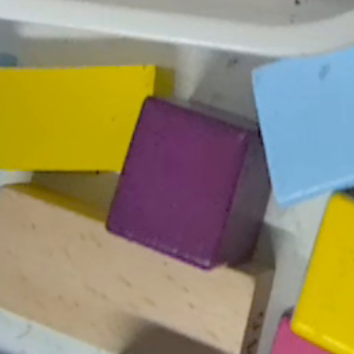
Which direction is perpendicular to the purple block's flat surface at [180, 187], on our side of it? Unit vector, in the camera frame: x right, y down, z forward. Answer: x=-0.41, y=0.02, z=-0.91
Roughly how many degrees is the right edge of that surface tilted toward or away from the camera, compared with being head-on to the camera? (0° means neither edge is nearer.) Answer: toward the camera by 24 degrees
